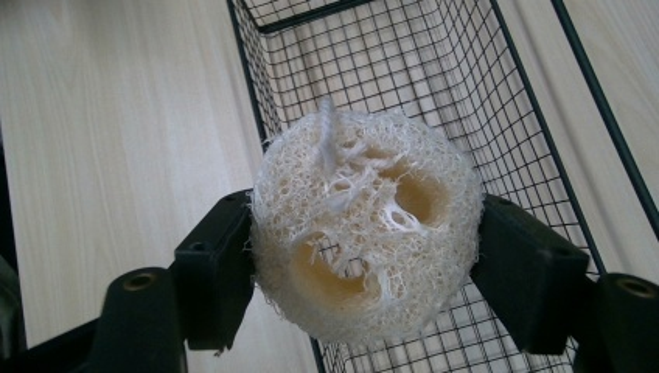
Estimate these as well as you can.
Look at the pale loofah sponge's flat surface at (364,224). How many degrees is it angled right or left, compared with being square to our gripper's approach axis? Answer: 4 deg left
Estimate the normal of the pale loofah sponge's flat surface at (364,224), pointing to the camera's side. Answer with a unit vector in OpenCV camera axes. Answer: [-0.06, 0.06, -1.00]
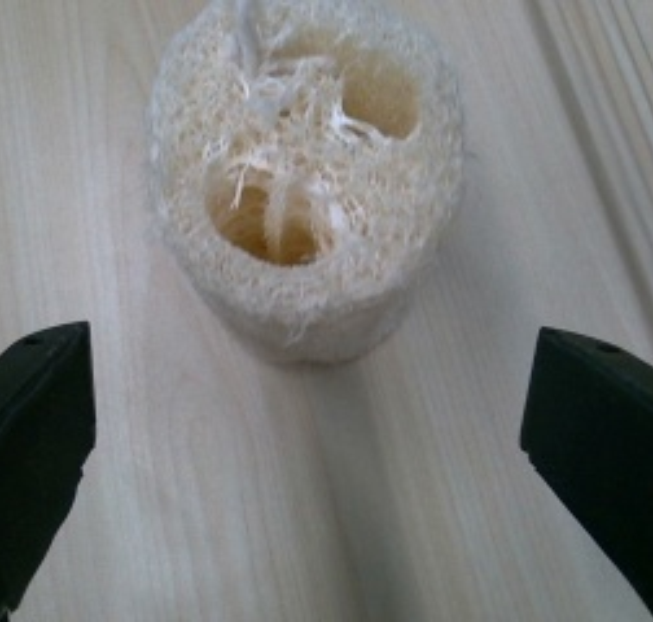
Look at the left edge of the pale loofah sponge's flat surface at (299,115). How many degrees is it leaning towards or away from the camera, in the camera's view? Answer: 6 deg towards
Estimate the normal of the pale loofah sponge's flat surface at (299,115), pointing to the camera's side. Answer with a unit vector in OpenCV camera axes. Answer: [0.15, -0.03, -0.99]
